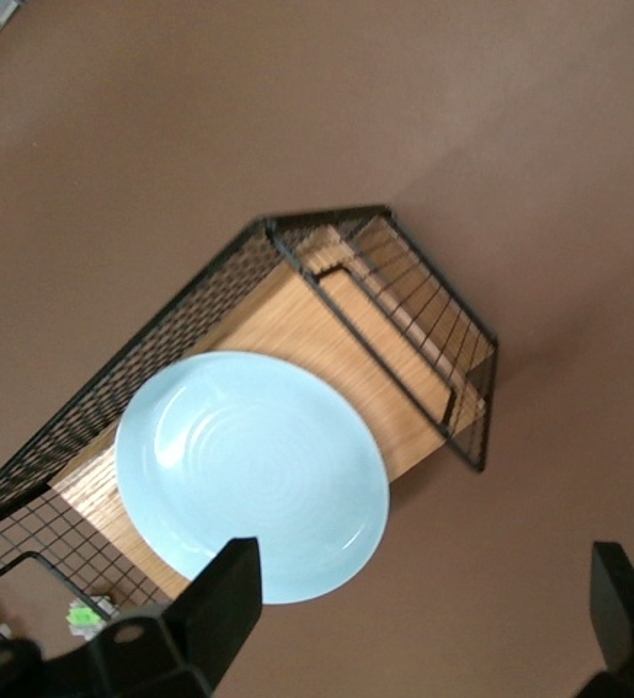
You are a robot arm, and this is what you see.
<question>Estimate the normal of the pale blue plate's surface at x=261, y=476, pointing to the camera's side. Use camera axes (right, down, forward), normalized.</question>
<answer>(-0.31, 0.26, -0.91)</answer>
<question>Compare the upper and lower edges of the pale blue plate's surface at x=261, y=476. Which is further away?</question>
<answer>Lower.</answer>
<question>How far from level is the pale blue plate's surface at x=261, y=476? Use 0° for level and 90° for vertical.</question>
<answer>2°.</answer>
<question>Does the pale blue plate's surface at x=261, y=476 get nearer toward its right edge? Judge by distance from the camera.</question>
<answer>Yes.</answer>
